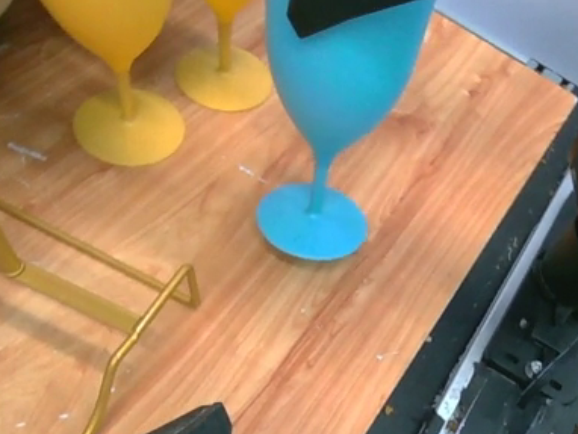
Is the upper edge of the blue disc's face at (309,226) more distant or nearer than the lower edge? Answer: more distant
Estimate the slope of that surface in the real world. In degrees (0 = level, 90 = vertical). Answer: 3 degrees
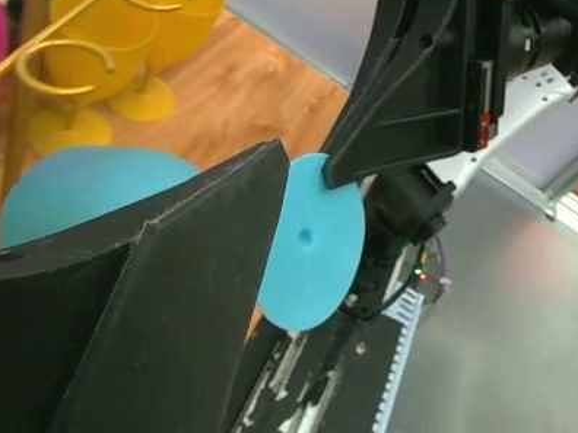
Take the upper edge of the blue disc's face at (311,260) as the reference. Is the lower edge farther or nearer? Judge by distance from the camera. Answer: farther
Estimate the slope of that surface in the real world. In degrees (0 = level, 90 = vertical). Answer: 40 degrees
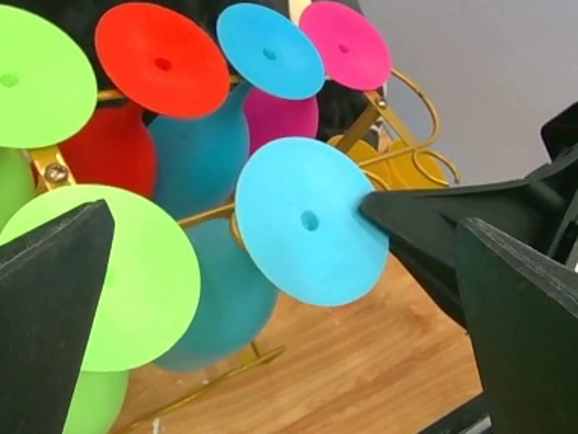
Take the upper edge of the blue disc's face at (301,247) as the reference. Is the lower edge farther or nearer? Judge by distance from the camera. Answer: nearer
